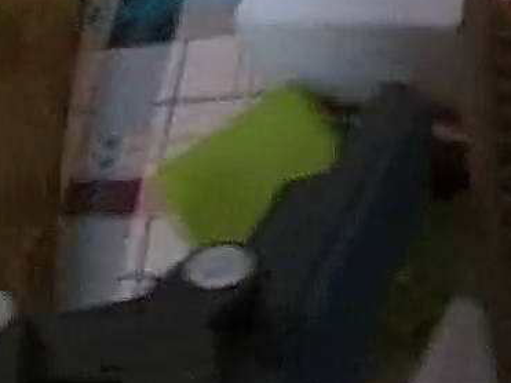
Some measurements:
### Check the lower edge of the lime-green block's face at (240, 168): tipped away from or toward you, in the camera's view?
toward me

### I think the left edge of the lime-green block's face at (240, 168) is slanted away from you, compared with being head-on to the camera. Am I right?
yes

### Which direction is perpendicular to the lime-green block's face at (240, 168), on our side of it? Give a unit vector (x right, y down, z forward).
(-0.37, -0.47, -0.80)

